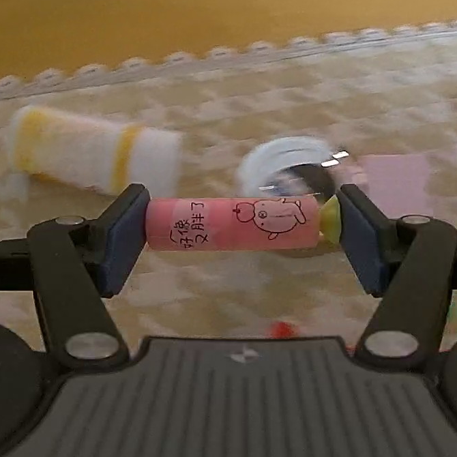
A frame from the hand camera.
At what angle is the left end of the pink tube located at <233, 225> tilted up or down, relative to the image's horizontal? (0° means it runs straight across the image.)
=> 3° down
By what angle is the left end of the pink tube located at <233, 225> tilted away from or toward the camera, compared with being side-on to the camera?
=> 1° toward
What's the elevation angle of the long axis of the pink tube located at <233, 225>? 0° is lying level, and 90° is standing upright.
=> 4°
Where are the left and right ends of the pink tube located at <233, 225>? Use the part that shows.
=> <146, 229> and <319, 219>
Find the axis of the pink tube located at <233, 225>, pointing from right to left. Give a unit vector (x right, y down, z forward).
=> [-1.00, 0.06, 0.00]
